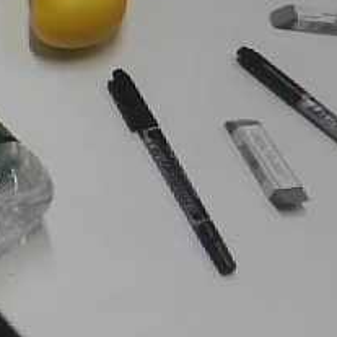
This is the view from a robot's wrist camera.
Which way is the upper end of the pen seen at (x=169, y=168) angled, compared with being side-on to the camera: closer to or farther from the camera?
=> Farther from the camera
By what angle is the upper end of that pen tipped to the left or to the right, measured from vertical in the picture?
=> 30 degrees to the left
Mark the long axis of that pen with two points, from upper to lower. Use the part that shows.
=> (x=113, y=71) and (x=230, y=273)
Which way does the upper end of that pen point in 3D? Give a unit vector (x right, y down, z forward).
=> [-0.40, -0.78, 0.49]
